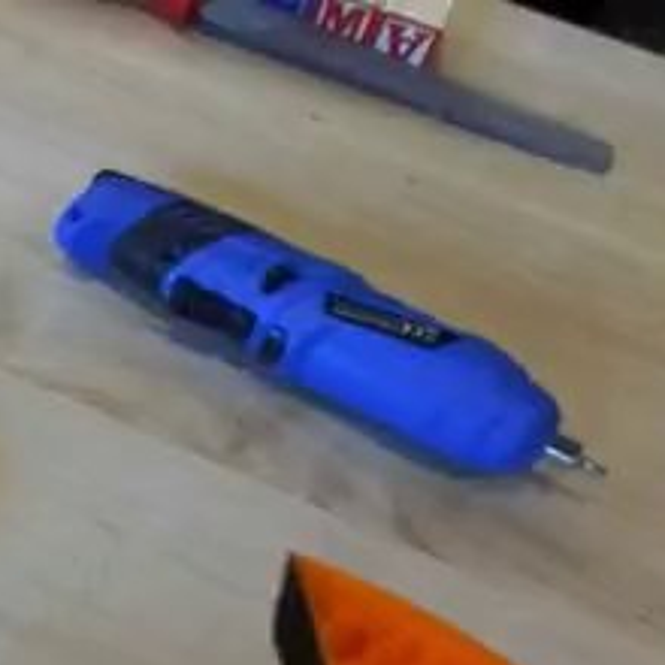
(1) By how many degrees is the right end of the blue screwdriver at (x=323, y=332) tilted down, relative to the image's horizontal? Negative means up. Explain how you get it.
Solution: Ends: right (x=598, y=478); left (x=70, y=198)
Result: 28
